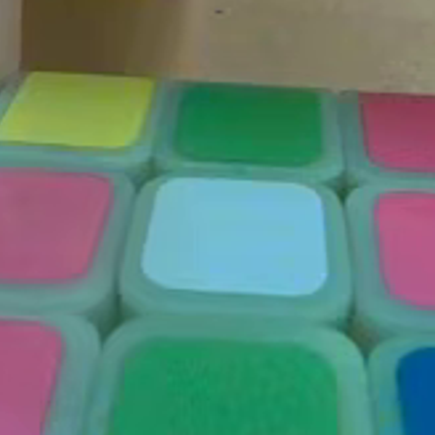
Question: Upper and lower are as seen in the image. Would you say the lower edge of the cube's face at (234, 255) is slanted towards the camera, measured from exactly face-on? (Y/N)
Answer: Y

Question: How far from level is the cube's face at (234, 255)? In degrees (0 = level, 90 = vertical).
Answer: 74°

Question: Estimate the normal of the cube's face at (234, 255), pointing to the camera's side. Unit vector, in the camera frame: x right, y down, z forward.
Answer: x=0.00, y=-0.77, z=-0.64

